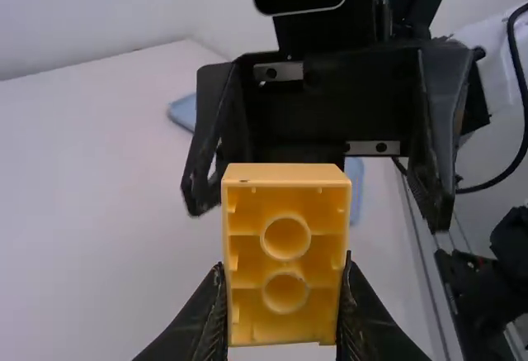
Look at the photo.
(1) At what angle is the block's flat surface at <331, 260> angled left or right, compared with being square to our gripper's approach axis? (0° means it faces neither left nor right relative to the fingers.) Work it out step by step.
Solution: Normal (right, down, forward): x=0.02, y=0.15, z=-0.99
Fingers: x=0.02, y=-0.48, z=0.88
Result: 2° right
